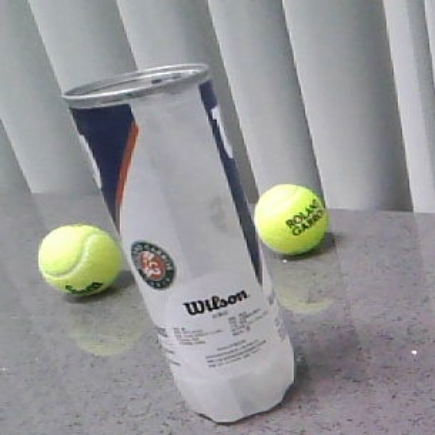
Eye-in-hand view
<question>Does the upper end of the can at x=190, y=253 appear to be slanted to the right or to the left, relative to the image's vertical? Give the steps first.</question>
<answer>Ends: upper x=129, y=72; lower x=244, y=417
Result: to the left</answer>
